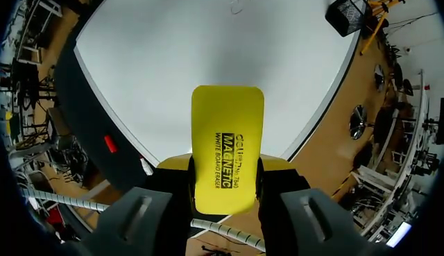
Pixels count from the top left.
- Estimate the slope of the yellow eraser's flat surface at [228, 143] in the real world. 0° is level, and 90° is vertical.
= 3°
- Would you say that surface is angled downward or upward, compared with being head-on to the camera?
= down
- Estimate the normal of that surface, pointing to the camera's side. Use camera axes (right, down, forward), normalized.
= [-0.02, 0.17, -0.99]
